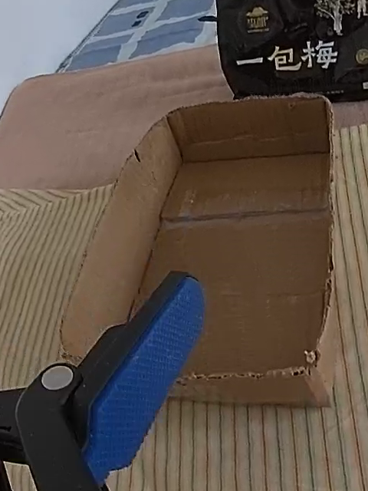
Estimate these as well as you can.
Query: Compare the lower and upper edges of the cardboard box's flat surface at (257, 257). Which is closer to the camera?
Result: lower
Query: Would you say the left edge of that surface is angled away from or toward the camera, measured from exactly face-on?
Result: away
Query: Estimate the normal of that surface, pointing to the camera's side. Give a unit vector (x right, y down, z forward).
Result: [-0.32, -0.64, -0.70]
